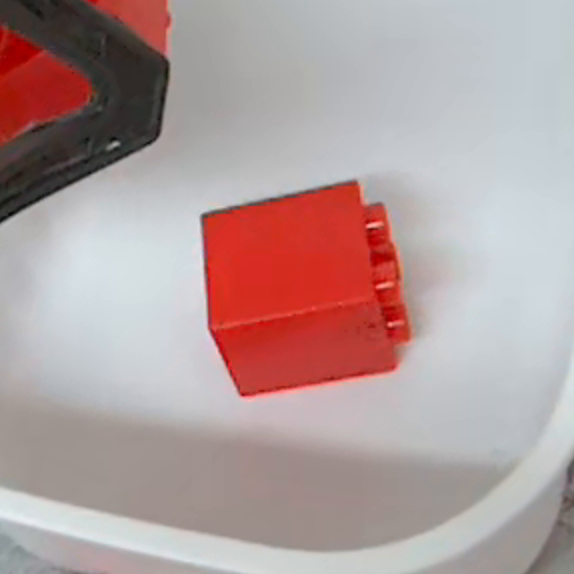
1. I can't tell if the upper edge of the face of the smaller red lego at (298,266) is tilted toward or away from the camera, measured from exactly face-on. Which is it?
Away.
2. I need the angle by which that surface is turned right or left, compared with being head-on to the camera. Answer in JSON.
{"direction": "left", "degrees": 15}
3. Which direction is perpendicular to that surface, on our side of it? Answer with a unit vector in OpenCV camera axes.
x=-0.23, y=-0.52, z=-0.82
